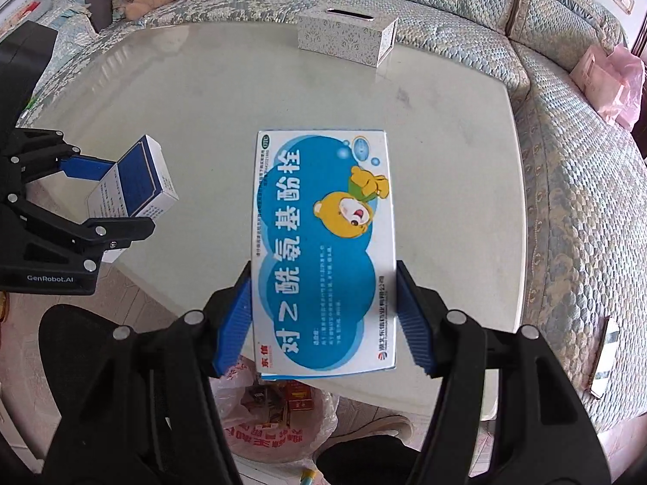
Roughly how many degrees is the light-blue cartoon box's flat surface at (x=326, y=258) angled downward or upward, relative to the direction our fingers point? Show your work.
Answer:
Normal (right, down, forward): [0.03, -0.10, -0.99]
Fingers: [0.01, -0.40, 0.92]
Result: 30 degrees up
